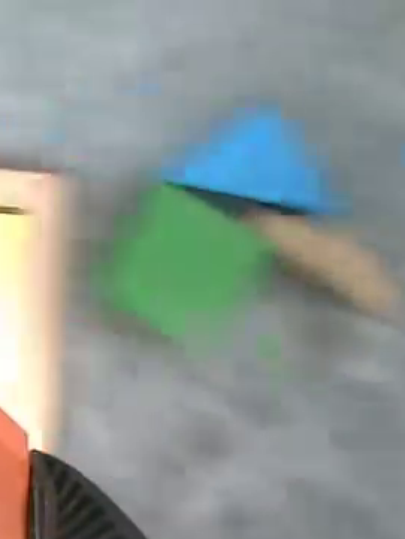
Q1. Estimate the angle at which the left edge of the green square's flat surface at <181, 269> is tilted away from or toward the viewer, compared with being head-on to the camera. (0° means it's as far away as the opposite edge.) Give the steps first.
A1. Normal (right, down, forward): x=0.26, y=0.11, z=-0.96
Result: Toward by 13°

